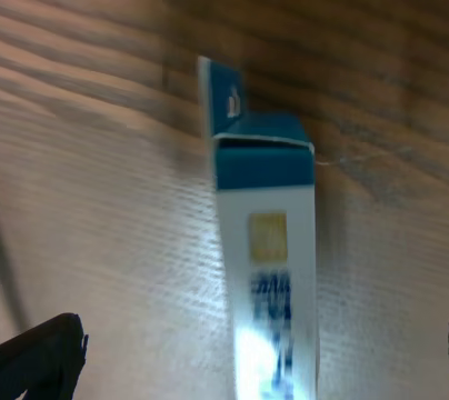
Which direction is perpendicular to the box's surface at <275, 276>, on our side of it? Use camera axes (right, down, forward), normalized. x=-0.14, y=0.32, z=-0.94
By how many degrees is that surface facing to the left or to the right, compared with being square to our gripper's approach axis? 1° left
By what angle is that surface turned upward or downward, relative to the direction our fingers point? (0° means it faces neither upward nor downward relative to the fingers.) 8° up
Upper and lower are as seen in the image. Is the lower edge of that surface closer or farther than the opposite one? farther
